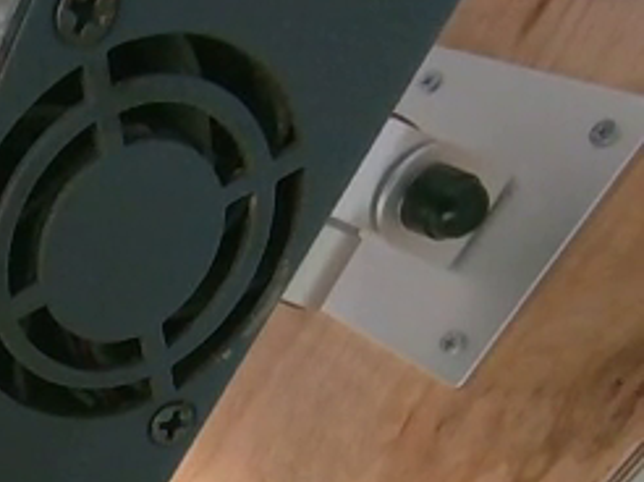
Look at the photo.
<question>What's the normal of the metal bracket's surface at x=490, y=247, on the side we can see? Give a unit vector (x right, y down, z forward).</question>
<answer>[-0.62, -0.29, -0.73]</answer>
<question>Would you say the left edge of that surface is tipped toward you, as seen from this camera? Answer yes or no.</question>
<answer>No.</answer>
